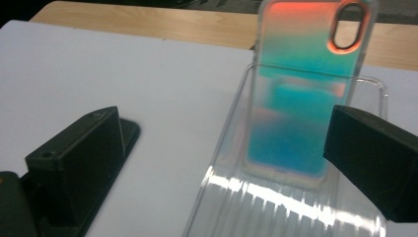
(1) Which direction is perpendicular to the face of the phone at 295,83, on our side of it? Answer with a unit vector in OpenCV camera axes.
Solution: (-0.32, 0.32, -0.89)
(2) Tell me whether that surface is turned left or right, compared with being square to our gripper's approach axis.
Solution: left
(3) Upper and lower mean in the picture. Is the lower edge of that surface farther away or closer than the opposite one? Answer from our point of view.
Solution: farther away
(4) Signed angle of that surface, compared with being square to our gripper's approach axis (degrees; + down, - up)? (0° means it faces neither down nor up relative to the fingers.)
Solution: 2
